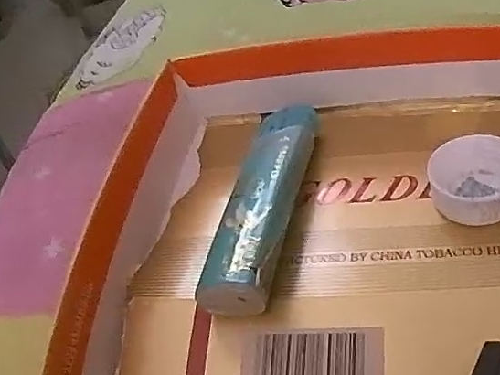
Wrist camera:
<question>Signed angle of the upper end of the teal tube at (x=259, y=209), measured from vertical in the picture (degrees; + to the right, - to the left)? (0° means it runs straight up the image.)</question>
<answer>18</answer>
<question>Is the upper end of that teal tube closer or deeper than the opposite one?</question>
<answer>Deeper</answer>
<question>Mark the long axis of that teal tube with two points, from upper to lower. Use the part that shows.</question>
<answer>(x=299, y=101) and (x=227, y=318)</answer>
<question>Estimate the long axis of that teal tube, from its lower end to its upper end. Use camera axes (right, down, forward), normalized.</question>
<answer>[0.28, -0.70, 0.66]</answer>
